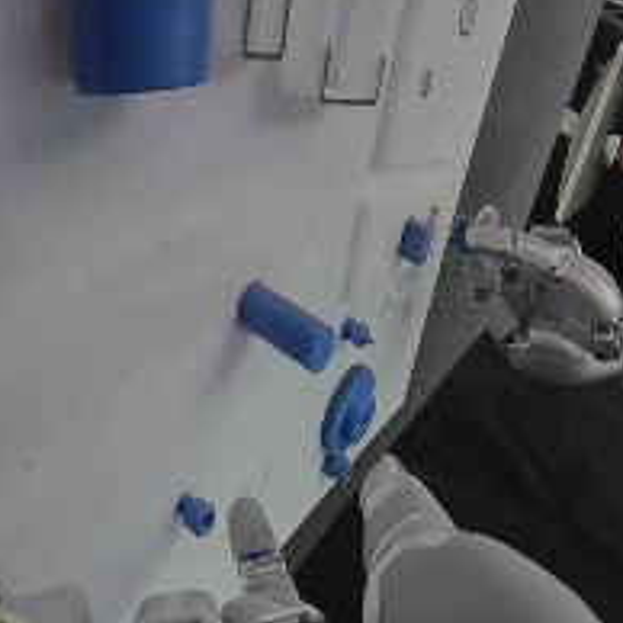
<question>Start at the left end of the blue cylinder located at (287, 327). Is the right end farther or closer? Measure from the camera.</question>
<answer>Closer.</answer>
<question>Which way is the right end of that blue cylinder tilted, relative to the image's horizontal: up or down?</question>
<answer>Down.</answer>
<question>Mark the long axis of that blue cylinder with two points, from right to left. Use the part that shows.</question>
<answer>(331, 357) and (242, 297)</answer>
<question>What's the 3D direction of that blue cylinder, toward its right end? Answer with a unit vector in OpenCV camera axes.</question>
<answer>x=0.76, y=0.40, z=-0.51</answer>
